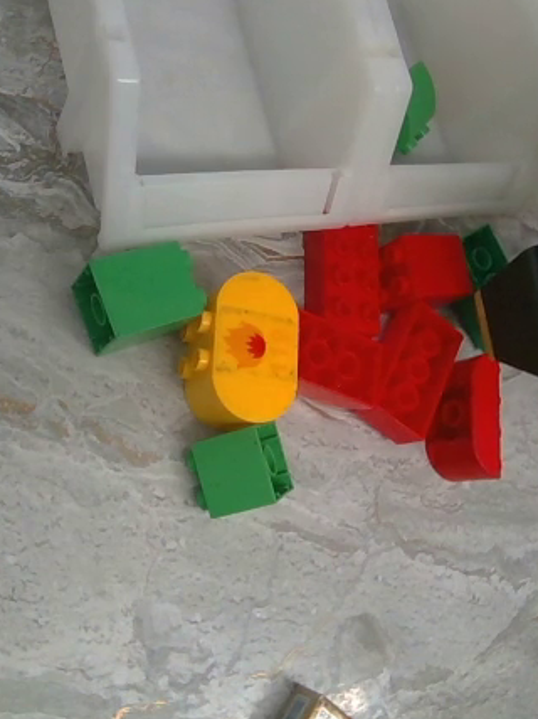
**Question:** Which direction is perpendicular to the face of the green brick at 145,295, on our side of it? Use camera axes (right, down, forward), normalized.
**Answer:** (0.47, -0.19, -0.86)

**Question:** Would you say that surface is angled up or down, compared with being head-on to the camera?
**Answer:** up

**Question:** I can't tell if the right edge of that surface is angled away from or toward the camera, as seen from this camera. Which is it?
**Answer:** away

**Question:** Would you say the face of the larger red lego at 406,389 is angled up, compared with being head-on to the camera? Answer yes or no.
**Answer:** yes

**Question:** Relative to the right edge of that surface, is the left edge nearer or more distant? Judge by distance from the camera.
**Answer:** nearer

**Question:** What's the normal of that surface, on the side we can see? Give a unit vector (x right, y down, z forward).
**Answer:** (0.48, -0.21, -0.85)

